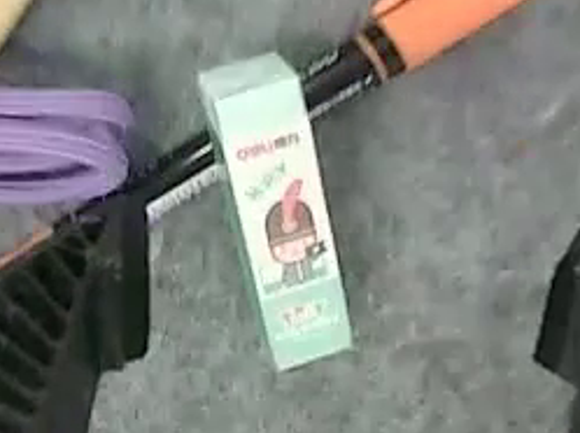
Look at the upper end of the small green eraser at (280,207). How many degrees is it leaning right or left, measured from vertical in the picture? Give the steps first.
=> Ends: upper (246,59); lower (316,362)
Result: 13° left.
